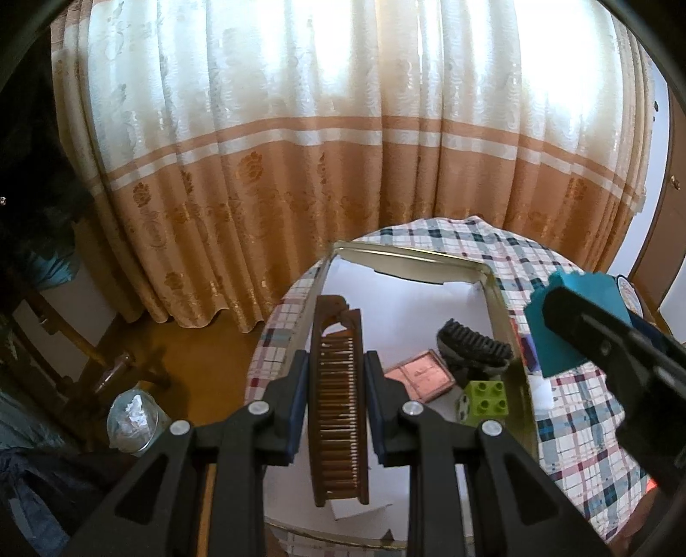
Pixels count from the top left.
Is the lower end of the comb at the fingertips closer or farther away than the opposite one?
closer

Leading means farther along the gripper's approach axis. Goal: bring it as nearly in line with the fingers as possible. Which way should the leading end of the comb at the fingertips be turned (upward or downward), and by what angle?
turn it 41 deg down

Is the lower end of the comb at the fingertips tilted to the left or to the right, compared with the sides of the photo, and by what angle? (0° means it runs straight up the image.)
0 deg

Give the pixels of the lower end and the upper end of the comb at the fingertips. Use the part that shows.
x=337, y=506 and x=335, y=295

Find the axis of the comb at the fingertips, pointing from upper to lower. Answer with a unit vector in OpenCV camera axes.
[0.02, 0.80, -0.59]

